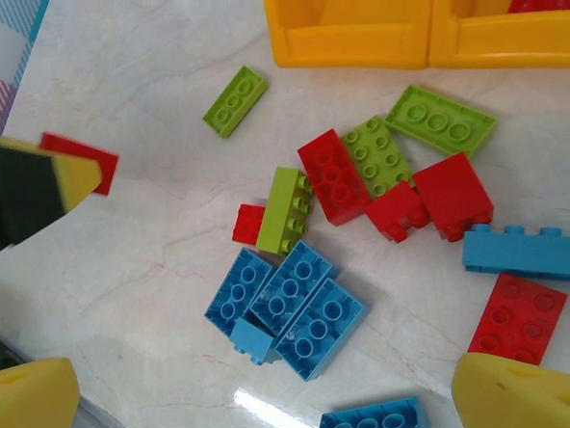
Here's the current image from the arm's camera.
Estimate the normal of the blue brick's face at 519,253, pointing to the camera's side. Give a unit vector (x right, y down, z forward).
x=-0.44, y=-0.24, z=-0.86
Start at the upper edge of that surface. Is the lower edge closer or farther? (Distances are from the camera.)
Closer.
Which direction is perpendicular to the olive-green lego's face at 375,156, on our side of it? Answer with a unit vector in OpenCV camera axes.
x=-0.44, y=-0.28, z=-0.85
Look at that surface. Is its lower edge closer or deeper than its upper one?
Closer.
